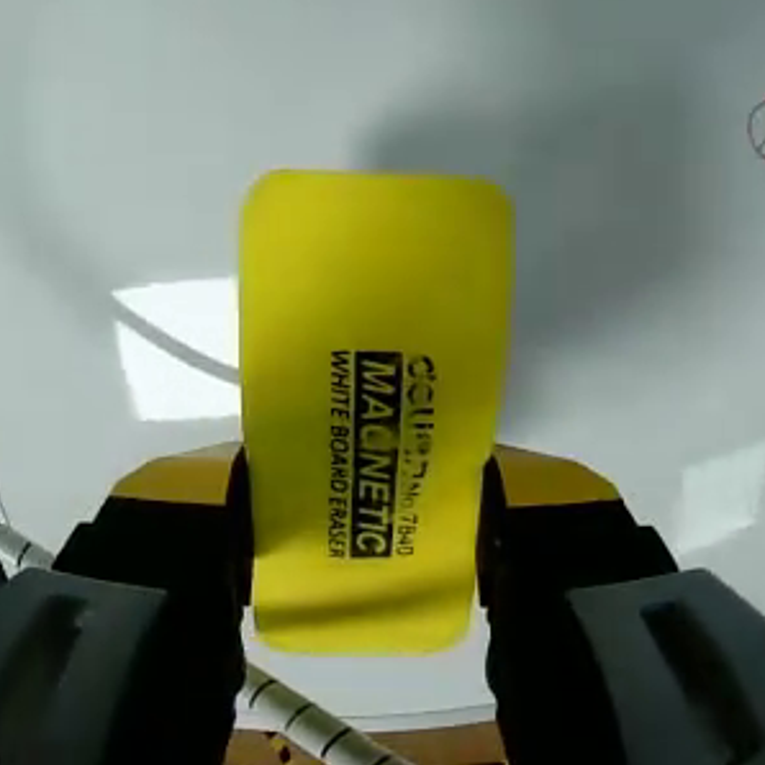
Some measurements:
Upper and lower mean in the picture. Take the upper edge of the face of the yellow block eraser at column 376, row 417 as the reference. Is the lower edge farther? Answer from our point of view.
yes

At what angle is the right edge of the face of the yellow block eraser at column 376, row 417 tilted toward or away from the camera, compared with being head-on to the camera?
away by 3 degrees

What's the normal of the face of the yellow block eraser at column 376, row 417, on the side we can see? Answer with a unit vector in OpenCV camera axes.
(0.07, 0.29, -0.95)

